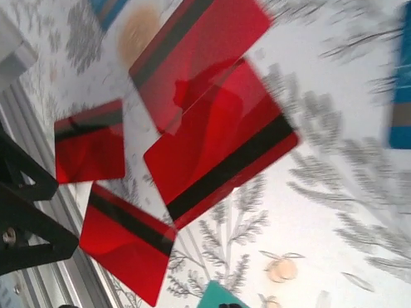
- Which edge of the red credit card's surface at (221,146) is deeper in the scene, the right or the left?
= the left edge
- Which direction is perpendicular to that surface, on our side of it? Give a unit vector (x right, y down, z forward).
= [-0.57, -0.07, -0.82]
